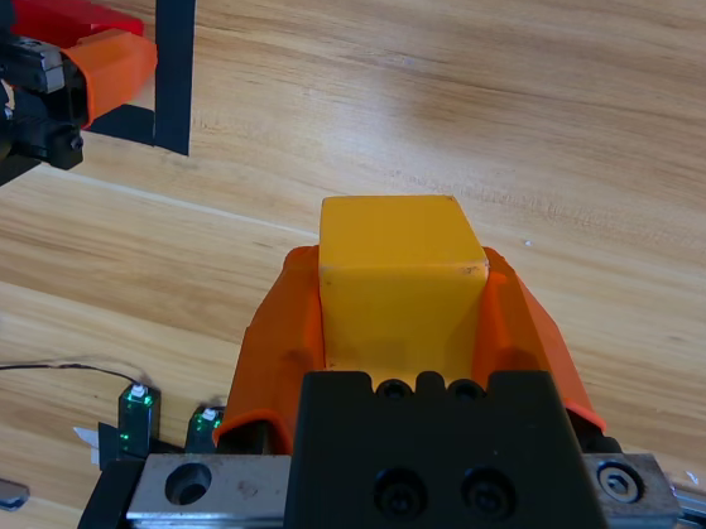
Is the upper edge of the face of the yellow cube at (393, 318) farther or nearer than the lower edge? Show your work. Normal (right, down, forward): x=-0.01, y=0.52, z=-0.86
Result: nearer
